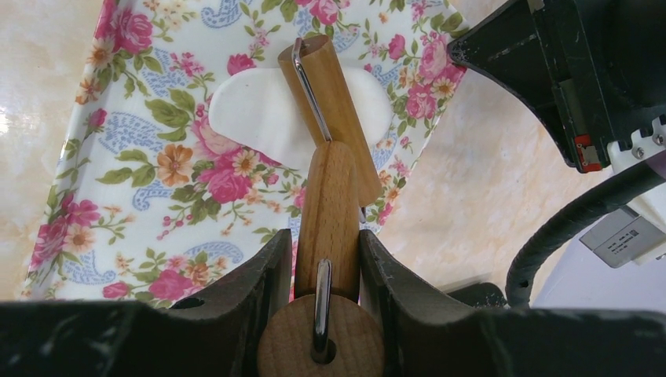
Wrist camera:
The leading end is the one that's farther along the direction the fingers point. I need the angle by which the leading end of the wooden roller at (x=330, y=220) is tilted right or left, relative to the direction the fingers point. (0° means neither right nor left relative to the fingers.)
1° right
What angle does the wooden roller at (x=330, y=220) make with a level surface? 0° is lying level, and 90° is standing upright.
58°
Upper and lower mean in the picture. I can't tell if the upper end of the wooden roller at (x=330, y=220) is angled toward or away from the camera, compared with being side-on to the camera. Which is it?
away
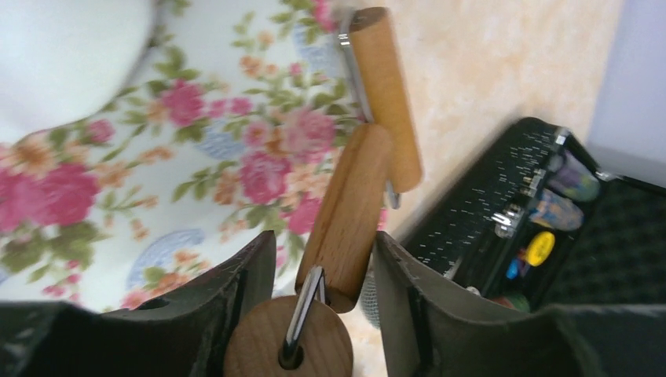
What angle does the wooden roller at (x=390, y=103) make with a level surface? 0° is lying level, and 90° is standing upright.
5°
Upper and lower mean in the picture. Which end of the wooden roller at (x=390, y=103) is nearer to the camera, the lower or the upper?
upper
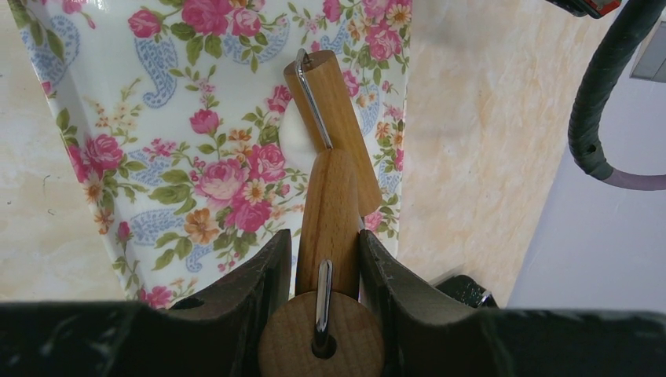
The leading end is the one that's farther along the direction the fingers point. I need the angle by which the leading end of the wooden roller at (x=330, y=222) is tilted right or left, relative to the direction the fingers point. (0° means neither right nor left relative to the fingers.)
2° right
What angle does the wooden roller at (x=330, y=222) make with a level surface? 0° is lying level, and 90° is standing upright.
51°
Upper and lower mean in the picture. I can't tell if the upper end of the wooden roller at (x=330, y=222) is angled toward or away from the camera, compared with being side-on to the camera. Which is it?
away
